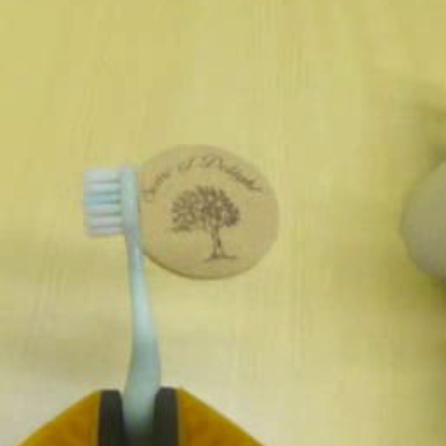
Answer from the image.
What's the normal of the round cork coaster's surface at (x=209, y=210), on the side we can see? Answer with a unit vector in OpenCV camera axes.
(0.24, -0.44, -0.87)
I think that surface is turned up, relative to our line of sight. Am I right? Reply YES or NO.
YES
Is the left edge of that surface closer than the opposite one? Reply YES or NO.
YES
